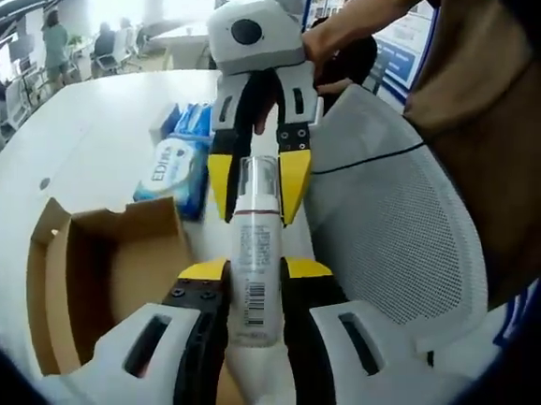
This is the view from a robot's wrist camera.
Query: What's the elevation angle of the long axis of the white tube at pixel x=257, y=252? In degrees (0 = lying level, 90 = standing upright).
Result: 12 degrees
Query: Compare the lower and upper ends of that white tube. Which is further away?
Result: upper
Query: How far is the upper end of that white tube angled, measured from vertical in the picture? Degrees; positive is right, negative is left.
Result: 0
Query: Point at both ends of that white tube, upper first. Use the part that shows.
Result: x=256, y=156 and x=256, y=346
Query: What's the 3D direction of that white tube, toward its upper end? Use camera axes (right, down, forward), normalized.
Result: x=-0.04, y=-0.91, z=0.41
